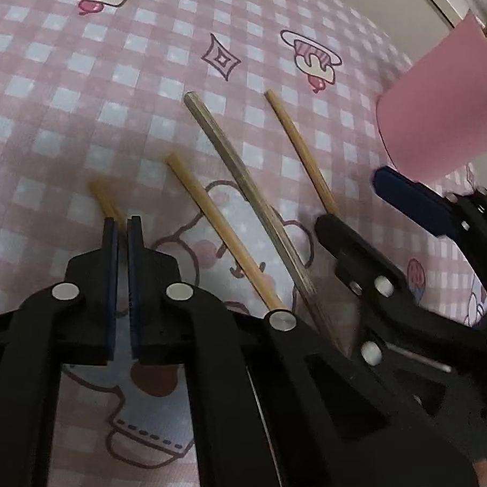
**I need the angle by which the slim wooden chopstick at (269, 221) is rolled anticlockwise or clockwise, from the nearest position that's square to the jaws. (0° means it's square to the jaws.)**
anticlockwise by 33°

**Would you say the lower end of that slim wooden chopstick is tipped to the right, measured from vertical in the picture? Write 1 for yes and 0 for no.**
1

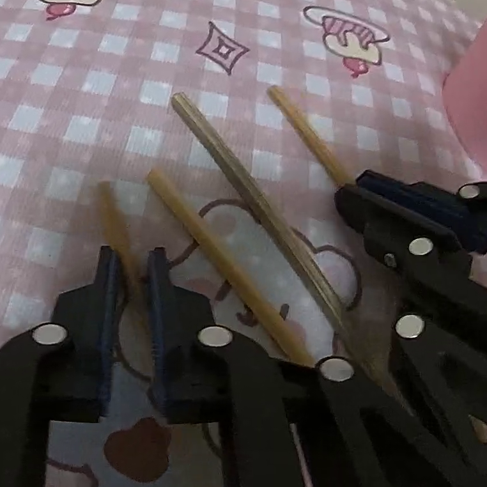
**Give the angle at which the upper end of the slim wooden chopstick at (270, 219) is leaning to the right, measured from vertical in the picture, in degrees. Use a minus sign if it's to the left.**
-36

